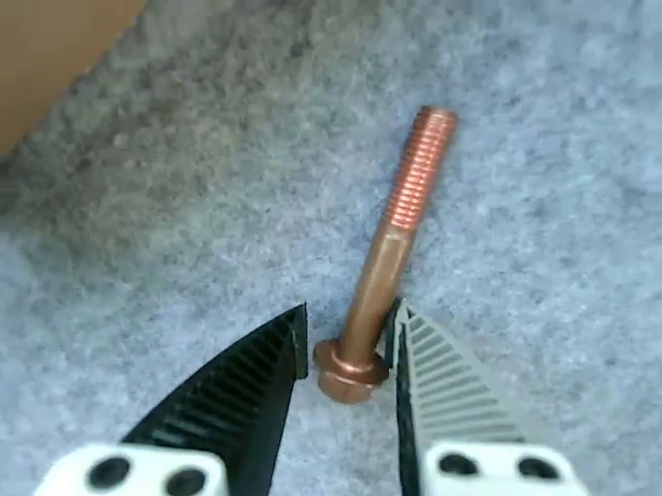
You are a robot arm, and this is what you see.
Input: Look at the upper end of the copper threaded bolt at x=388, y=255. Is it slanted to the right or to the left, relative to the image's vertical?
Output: Right.
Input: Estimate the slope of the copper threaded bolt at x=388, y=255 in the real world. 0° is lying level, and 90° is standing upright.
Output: 3 degrees.
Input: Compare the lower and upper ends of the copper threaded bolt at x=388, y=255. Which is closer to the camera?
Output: Upper.
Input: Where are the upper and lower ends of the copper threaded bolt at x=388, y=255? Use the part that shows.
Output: x=441, y=108 and x=336, y=401
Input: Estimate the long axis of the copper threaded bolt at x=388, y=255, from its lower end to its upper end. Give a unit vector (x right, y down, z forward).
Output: x=0.29, y=-0.91, z=-0.31
